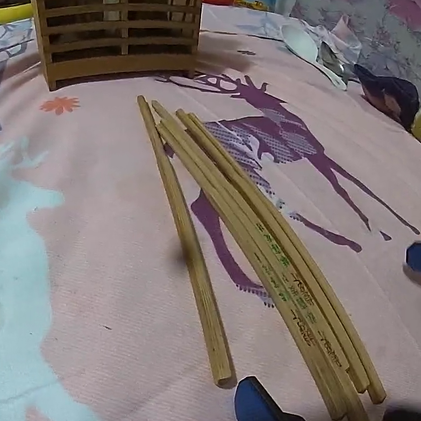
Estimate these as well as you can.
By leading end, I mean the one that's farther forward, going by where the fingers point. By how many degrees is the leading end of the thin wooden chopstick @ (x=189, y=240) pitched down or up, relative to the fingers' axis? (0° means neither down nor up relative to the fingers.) up by 43°
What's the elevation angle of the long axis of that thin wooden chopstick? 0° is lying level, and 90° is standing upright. 0°
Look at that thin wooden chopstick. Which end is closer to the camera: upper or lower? lower
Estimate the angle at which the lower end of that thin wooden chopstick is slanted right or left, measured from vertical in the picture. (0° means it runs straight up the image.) right by 17°
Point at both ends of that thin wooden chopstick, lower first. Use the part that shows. (x=226, y=389) and (x=138, y=96)
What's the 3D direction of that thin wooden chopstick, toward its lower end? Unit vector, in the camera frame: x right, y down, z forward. [0.27, 0.71, -0.65]
